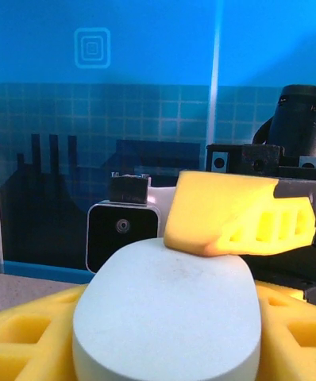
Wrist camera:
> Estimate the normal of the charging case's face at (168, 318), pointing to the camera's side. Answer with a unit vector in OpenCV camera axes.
x=0.02, y=-0.93, z=-0.37
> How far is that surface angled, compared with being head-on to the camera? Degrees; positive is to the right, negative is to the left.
3
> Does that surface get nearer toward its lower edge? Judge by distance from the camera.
yes
